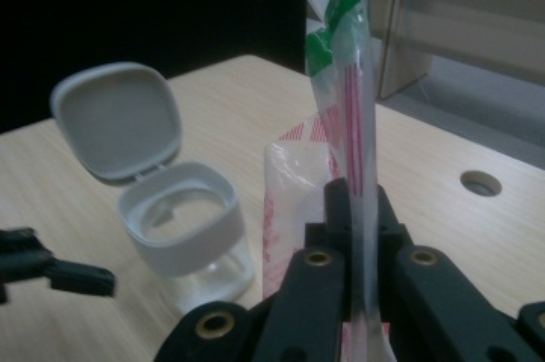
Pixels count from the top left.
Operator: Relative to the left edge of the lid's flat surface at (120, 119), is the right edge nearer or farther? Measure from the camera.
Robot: farther
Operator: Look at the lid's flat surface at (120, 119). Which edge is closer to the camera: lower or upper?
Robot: the upper edge
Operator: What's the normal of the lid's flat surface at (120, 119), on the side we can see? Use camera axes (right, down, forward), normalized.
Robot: [0.70, 0.42, -0.57]
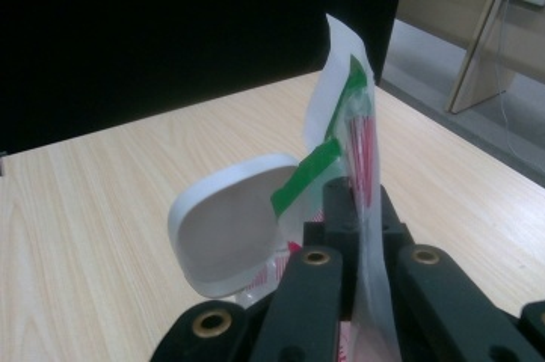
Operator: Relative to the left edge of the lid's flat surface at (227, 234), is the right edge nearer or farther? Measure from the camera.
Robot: farther
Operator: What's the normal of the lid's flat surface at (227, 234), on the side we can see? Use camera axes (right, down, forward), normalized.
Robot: [0.54, 0.56, -0.63]
